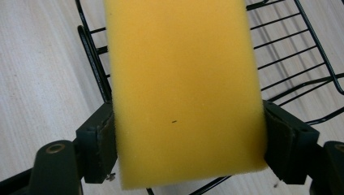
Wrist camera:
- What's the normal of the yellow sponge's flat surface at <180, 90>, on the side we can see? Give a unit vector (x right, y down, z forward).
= x=0.05, y=-0.06, z=-1.00
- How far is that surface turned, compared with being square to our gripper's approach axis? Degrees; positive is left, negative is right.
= -2
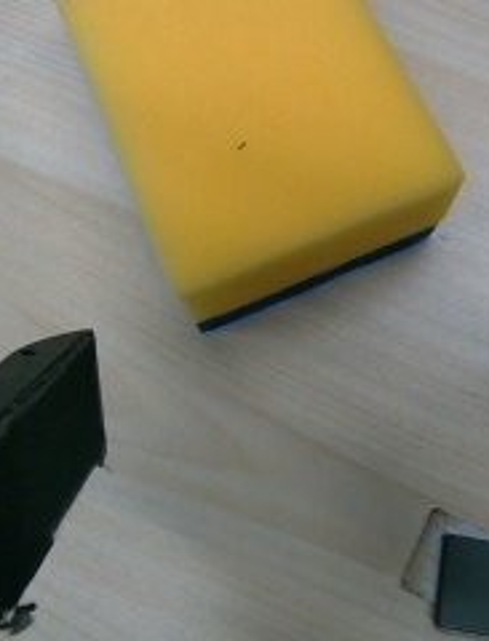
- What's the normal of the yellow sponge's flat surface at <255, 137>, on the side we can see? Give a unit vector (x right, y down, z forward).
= x=-0.09, y=-0.26, z=-0.96
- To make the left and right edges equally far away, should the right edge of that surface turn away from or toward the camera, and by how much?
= Turn it 5° away from the camera.
